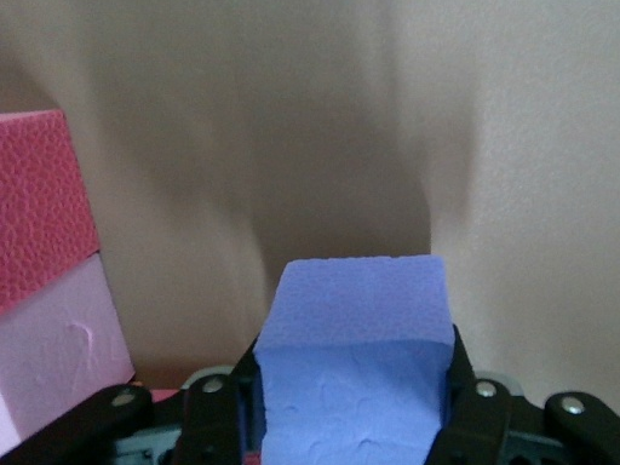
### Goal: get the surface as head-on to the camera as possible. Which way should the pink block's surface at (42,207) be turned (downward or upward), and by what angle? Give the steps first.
Normal (right, down, forward): (0.98, -0.06, -0.21)
Result: turn it 5 degrees downward

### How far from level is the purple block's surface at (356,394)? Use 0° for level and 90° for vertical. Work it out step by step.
Normal (right, down, forward): (-0.15, 0.30, -0.94)
Up: (-0.19, 0.37, -0.91)
Result: 5 degrees

